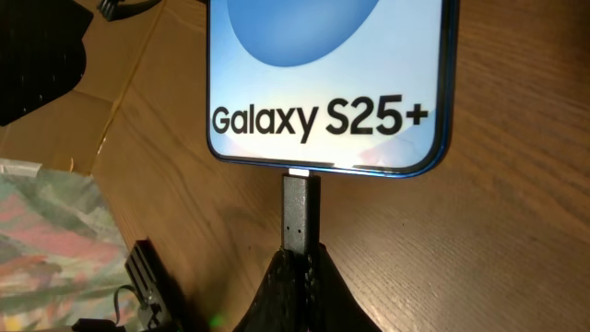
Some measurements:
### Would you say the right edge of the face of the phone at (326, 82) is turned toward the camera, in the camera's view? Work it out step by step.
Normal (right, down, forward): x=-0.49, y=0.06, z=-0.87
Result: Yes.

